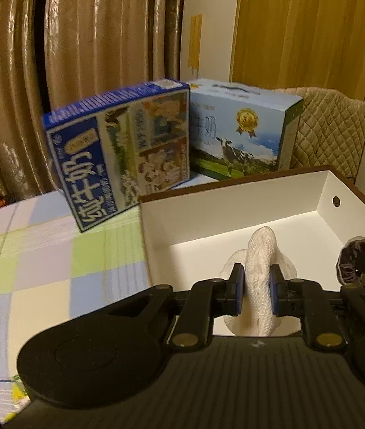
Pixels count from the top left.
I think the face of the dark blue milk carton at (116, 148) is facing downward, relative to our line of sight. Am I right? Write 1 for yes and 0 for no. 1
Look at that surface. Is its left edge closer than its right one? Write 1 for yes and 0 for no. 1
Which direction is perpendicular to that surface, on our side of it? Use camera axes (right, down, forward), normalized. [0.56, 0.53, -0.64]
